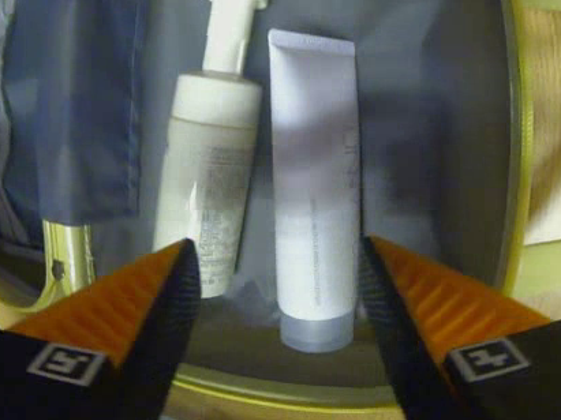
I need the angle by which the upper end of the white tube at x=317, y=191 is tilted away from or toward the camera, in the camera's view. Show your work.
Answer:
Ends: upper x=314, y=28; lower x=314, y=351
Axis, lower to upper (right, down, forward): [-0.01, -0.97, -0.25]
Result: toward the camera by 14°
